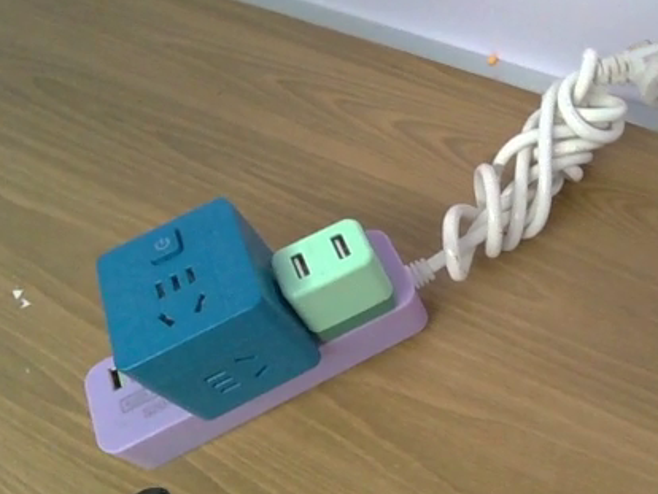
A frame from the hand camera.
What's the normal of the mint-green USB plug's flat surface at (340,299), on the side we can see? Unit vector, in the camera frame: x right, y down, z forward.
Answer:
x=0.32, y=0.70, z=-0.64
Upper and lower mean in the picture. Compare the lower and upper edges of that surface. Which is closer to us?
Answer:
upper
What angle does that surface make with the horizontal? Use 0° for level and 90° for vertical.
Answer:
87°
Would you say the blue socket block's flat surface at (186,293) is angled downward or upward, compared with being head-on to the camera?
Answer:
up
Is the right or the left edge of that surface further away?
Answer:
left
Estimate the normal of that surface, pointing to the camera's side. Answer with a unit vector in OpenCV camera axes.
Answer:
x=-0.34, y=-0.53, z=-0.78
